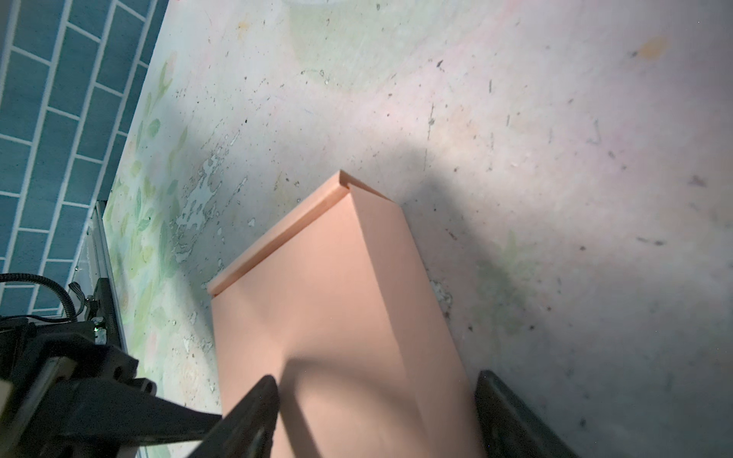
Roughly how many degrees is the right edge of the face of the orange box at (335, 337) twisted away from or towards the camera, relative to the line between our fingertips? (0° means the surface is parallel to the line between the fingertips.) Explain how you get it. Normal (right, down, forward): (-0.55, -0.17, -0.82)
Line between the fingertips: (1.00, 0.00, -0.01)
Result: towards the camera by 33 degrees
